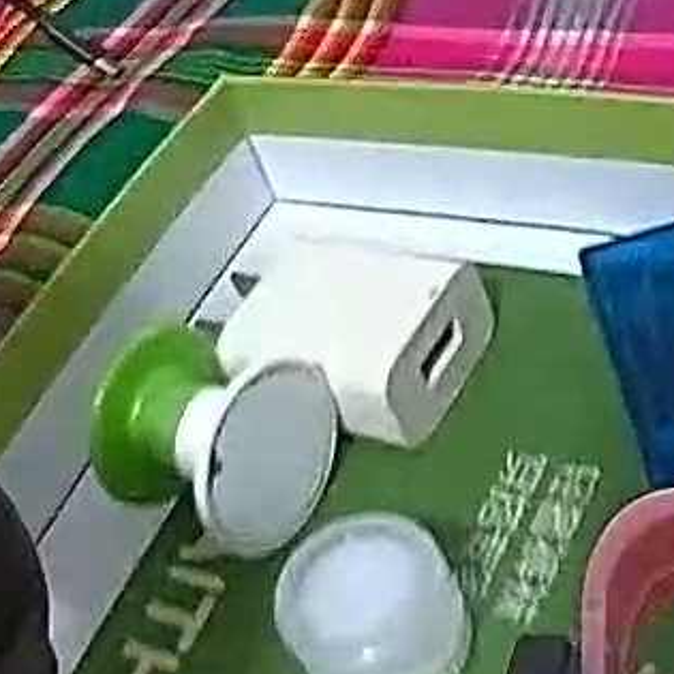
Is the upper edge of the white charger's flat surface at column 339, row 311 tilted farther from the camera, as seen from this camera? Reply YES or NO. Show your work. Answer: Normal (right, down, forward): x=-0.35, y=-0.68, z=-0.64
Result: YES
